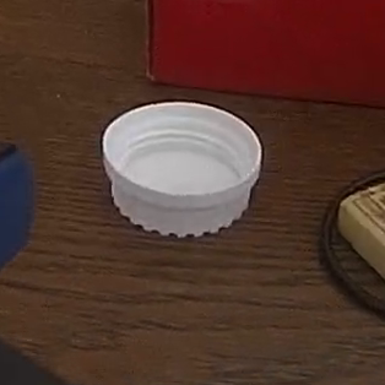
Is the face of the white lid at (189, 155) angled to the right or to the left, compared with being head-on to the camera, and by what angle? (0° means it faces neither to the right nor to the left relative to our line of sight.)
2 deg right.

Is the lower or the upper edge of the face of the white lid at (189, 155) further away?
Upper.

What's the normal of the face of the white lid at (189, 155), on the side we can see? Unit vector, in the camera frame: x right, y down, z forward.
x=0.02, y=-0.74, z=-0.68

